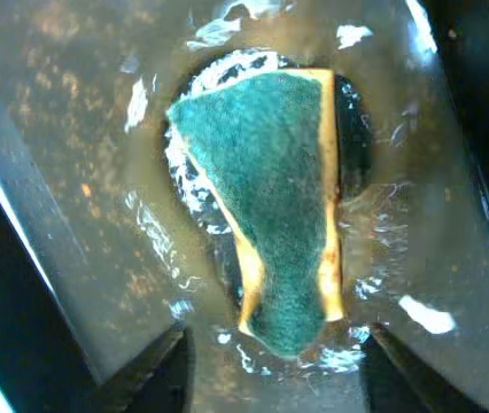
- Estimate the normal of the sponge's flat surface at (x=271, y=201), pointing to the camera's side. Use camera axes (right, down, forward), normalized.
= [-0.10, 0.22, -0.97]
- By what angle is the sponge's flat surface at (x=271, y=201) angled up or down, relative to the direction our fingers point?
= up by 12 degrees
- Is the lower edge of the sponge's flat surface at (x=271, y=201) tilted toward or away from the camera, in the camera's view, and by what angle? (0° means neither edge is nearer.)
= away from the camera by 12 degrees
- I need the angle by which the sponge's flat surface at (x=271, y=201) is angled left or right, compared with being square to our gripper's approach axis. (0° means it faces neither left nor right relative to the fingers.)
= left by 1 degree
